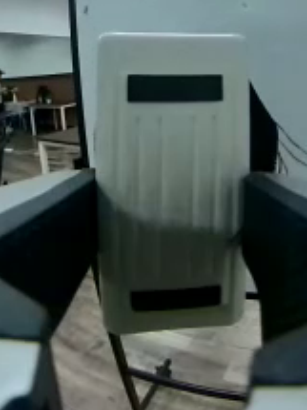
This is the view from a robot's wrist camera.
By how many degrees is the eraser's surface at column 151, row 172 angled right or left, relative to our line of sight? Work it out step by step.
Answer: Normal (right, down, forward): x=0.01, y=0.39, z=-0.92
Result: 0 deg.
